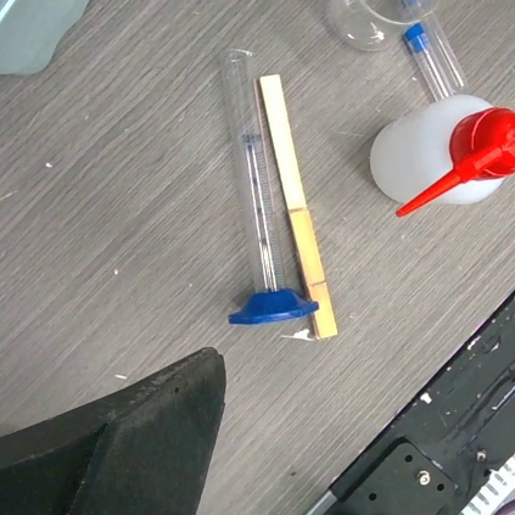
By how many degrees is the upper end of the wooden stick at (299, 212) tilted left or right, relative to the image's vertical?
Left by 13°.

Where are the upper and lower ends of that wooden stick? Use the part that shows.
(266, 75) and (329, 337)

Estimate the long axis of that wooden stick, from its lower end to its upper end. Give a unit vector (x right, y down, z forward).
(-0.23, -0.97, -0.02)

